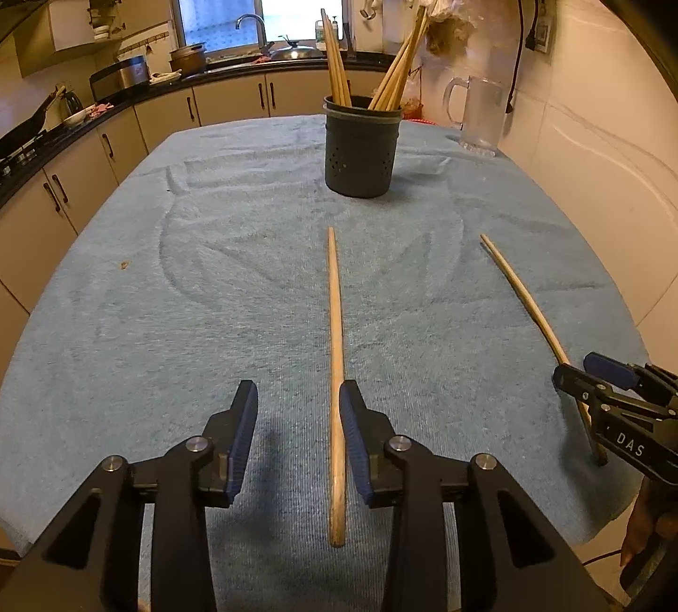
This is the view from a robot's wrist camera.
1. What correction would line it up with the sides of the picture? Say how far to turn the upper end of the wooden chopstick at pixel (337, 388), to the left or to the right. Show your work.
Ends: upper (331, 227); lower (334, 546)
Result: turn it right by 1°
